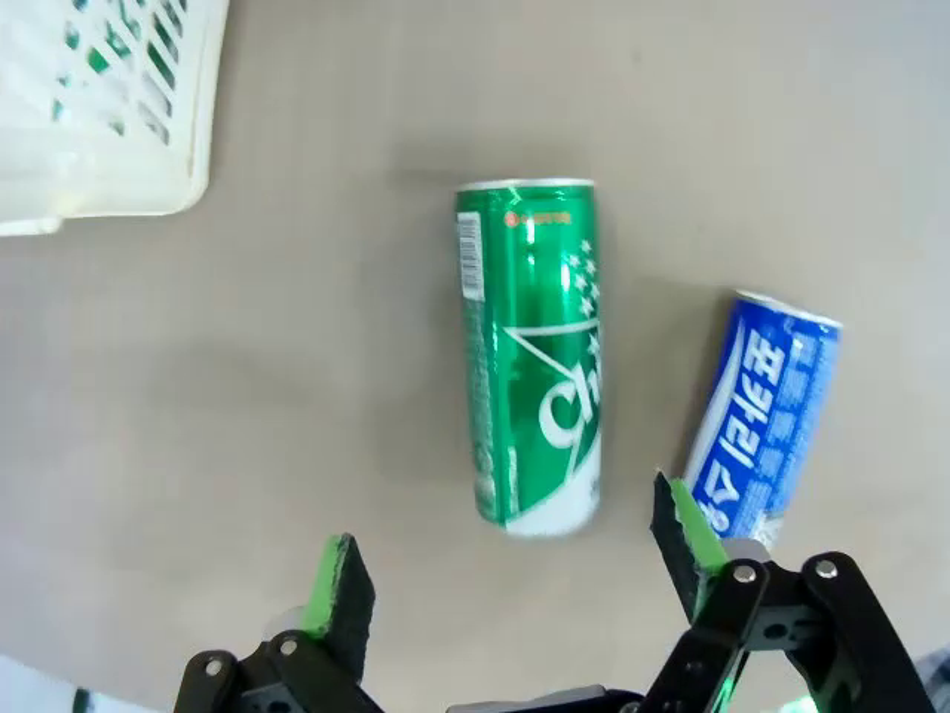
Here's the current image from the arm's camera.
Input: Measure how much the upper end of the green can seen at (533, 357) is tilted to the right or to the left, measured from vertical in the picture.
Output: left by 3 degrees
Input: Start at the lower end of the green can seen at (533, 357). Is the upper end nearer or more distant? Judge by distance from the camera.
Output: nearer
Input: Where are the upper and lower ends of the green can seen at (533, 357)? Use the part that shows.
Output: (522, 179) and (540, 535)
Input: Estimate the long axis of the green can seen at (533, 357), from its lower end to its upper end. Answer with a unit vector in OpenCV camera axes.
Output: x=-0.08, y=-0.97, z=-0.24
